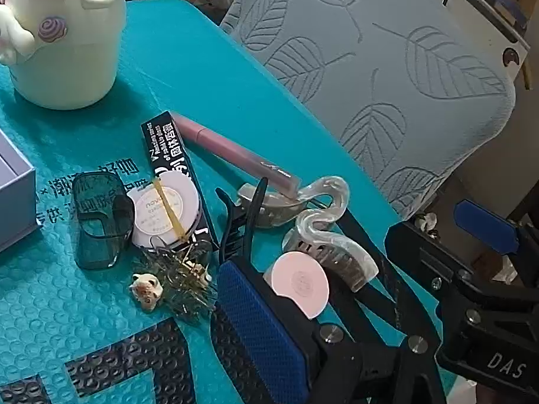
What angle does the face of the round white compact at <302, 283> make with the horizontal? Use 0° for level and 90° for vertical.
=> 1°
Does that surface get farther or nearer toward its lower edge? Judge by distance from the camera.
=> Nearer
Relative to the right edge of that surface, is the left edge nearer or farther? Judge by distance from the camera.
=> Nearer
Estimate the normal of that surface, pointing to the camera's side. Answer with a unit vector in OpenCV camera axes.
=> (0.47, -0.57, -0.67)
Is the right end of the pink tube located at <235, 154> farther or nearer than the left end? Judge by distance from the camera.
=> Nearer
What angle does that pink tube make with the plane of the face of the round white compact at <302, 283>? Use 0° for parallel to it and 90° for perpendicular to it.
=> 13°
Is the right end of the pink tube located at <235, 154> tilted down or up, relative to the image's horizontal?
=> Down
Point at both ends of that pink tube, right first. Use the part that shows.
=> <299, 191> and <169, 119>
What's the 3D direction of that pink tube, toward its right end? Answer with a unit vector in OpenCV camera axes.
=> (0.84, 0.50, -0.18)
